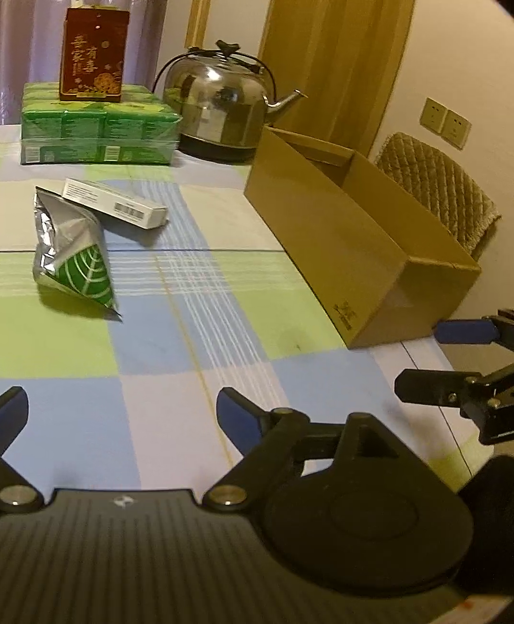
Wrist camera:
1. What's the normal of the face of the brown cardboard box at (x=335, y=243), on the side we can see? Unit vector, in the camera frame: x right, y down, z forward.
x=-0.86, y=0.05, z=-0.50
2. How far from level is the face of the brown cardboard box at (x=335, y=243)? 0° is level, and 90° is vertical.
88 degrees
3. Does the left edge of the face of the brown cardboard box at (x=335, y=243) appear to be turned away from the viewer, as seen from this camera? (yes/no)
yes
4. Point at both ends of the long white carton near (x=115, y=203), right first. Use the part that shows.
(x=166, y=222) and (x=63, y=186)
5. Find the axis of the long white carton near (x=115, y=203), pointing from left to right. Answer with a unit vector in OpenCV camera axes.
x=0.91, y=0.40, z=0.13
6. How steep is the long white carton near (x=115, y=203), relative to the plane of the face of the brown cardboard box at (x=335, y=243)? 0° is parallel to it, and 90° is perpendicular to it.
56 degrees
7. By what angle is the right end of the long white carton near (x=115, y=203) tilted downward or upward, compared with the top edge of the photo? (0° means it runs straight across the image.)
down by 19 degrees
